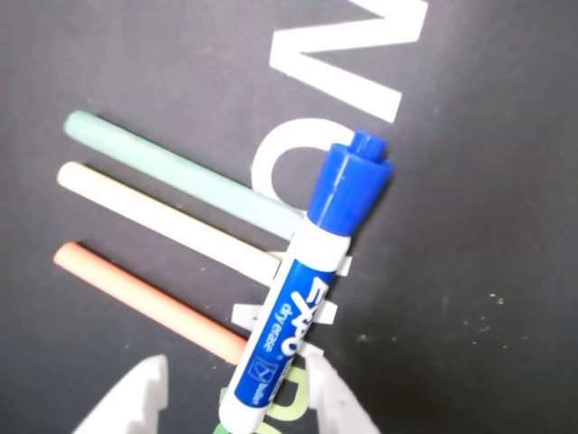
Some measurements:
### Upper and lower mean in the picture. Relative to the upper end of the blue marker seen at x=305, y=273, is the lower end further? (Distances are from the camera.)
Yep.

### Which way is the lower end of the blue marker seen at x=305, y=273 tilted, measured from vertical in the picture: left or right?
Left.

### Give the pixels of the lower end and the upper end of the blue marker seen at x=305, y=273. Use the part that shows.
x=230, y=432 and x=370, y=134

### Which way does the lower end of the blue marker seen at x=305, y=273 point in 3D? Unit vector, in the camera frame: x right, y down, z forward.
[-0.35, 0.86, 0.36]

